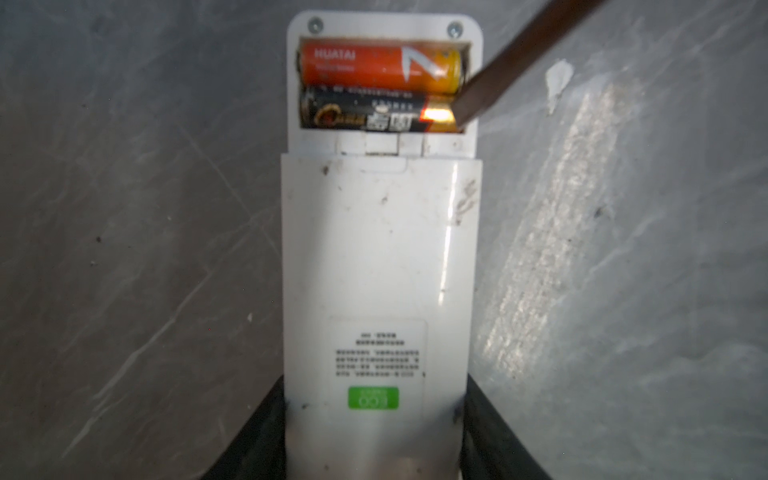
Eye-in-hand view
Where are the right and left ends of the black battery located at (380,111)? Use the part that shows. (460,115) and (300,106)
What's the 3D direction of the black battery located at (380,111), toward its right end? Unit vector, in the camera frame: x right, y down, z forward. x=1.00, y=0.05, z=0.05
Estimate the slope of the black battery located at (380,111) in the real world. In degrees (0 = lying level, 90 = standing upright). 8 degrees
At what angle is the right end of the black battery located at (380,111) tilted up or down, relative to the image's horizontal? 3 degrees down
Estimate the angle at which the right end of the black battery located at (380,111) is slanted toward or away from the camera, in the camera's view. 1 degree away
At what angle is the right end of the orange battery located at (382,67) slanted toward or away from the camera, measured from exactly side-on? 1 degree away
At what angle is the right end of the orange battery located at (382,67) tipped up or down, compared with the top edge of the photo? 4 degrees down
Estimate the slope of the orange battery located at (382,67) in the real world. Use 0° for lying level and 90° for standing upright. 8 degrees
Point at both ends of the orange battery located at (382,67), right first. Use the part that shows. (464,73) and (298,60)
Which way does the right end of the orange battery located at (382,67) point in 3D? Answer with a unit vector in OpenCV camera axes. x=1.00, y=0.06, z=0.05
